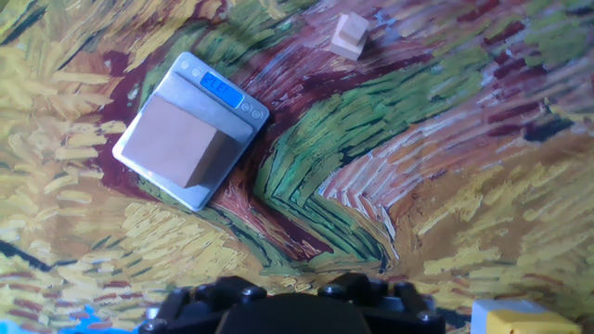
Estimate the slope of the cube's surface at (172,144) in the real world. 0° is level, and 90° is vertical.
2 degrees
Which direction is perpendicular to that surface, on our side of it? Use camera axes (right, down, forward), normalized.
[0.03, 0.02, -1.00]
